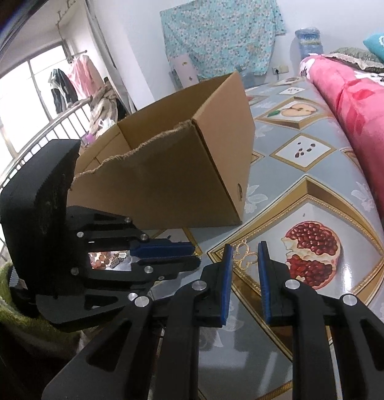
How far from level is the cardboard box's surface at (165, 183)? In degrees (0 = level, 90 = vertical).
89°

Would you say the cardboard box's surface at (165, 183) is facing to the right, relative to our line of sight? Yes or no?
no

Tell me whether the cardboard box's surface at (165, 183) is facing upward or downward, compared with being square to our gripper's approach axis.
down

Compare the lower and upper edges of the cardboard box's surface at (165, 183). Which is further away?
lower

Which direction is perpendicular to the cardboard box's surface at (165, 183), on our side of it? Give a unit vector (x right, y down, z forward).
(-0.26, 0.75, -0.61)

